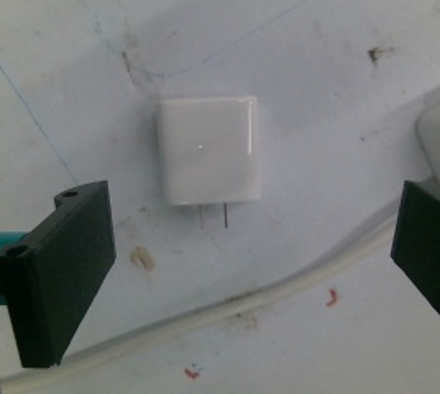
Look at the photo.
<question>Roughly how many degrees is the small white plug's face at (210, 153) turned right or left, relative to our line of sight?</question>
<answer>Right by 2 degrees.</answer>
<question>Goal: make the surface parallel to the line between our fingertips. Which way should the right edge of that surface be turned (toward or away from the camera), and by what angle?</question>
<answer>Turn it toward the camera by 4 degrees.</answer>
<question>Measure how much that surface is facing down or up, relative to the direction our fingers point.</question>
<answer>Up by 5 degrees.</answer>
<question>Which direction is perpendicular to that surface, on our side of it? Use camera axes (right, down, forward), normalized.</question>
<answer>[0.06, 0.23, -0.97]</answer>
